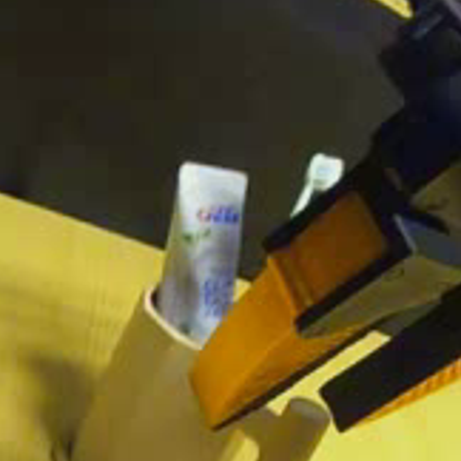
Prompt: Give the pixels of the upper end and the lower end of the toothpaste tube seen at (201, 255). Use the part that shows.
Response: (214, 167) and (186, 343)

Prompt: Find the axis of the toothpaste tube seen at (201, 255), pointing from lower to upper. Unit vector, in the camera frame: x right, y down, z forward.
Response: x=0.13, y=-0.94, z=0.32

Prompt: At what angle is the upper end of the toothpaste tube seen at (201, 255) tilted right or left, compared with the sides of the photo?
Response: right by 9°

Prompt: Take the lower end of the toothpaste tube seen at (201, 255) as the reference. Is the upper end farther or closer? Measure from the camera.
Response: farther

